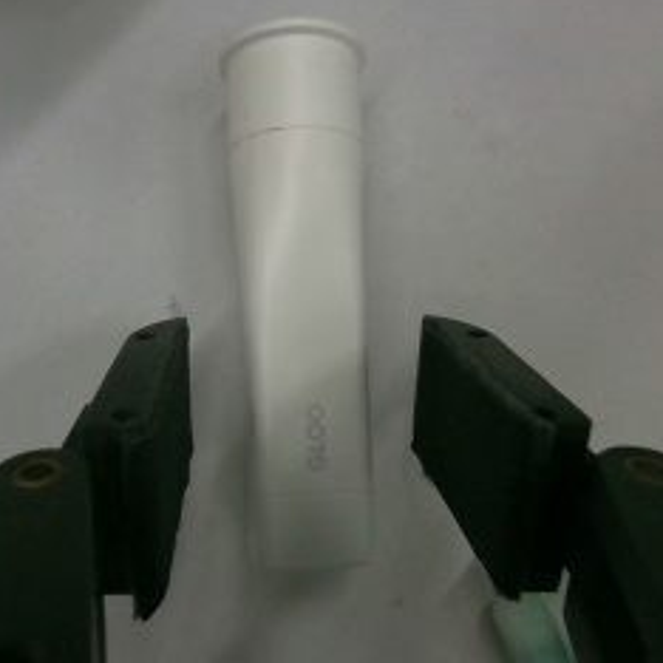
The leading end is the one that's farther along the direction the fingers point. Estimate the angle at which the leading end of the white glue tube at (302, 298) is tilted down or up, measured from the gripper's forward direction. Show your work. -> Ends: upper (289, 20); lower (313, 568)
Axis, lower to upper (right, down, forward): (-0.05, -0.99, 0.09)
Fingers: (-0.12, -0.31, 0.94)
Result: 66° up
